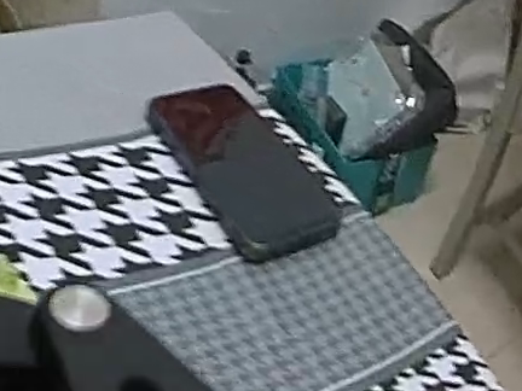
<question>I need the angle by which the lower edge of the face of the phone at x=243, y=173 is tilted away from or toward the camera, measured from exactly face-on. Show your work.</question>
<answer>Normal (right, down, forward): [0.23, -0.76, -0.61]
Result: Toward by 53°.</answer>
